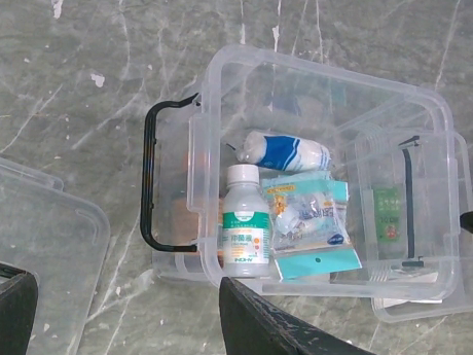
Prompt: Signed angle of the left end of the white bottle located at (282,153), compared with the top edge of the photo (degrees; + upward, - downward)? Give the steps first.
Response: Ends: left (237,147); right (330,158)
Result: 7

